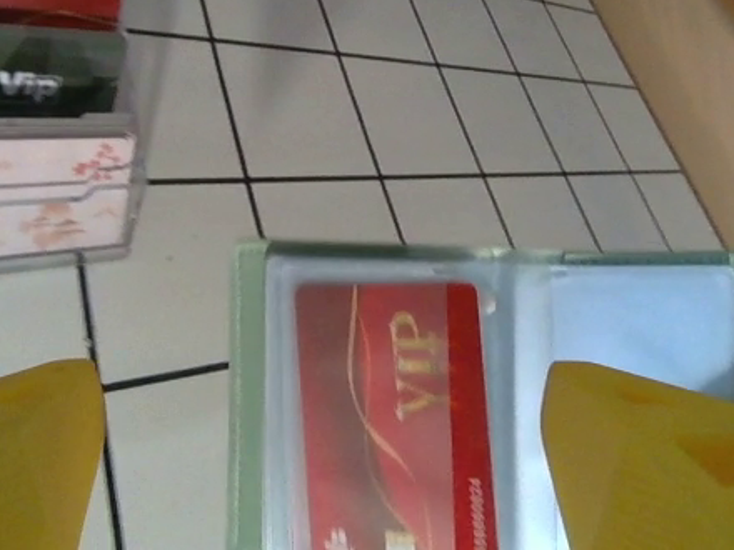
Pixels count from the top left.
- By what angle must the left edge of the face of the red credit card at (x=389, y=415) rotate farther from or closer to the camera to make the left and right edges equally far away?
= Turn it 16° farther from the camera.
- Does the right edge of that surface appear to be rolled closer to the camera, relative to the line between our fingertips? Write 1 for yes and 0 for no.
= 0
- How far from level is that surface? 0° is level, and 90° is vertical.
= 31°.
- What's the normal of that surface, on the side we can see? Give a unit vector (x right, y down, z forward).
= (0.25, 0.05, -0.97)
